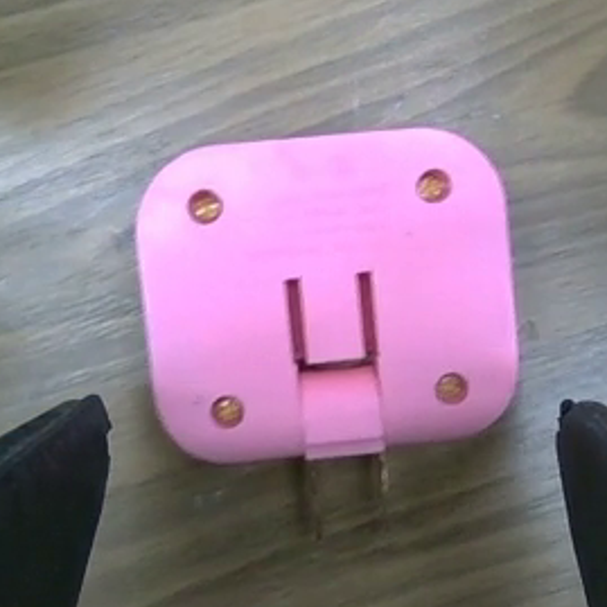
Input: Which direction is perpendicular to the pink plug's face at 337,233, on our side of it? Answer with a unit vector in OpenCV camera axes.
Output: x=-0.01, y=0.05, z=-1.00
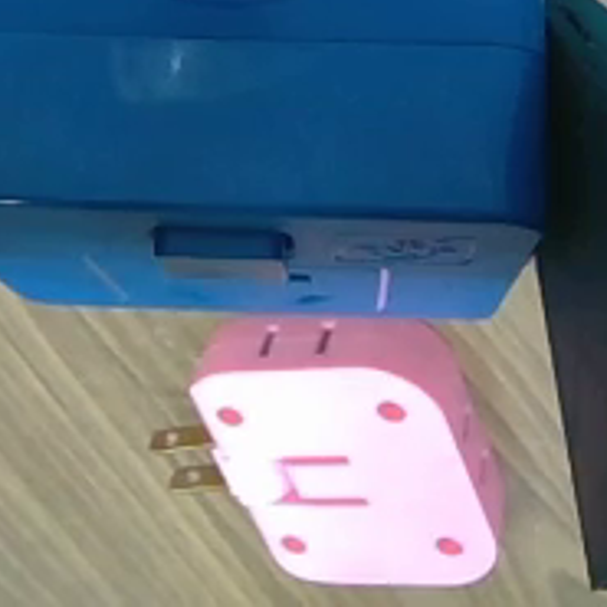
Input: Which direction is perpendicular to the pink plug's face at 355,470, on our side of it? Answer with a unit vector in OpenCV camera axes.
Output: x=-0.23, y=0.71, z=-0.66
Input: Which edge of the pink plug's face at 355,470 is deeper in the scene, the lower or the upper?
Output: lower
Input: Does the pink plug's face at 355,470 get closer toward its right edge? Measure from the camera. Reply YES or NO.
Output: YES
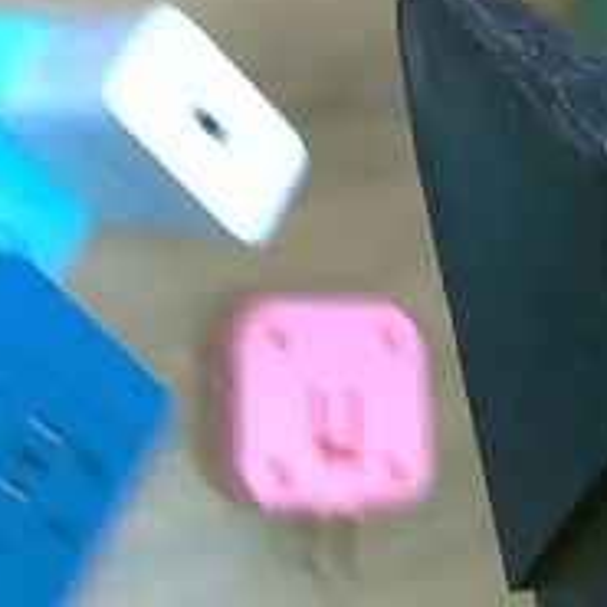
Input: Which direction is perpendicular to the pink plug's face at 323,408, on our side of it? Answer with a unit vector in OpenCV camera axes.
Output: x=0.54, y=-0.04, z=-0.84
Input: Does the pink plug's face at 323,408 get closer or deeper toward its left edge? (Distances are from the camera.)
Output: closer
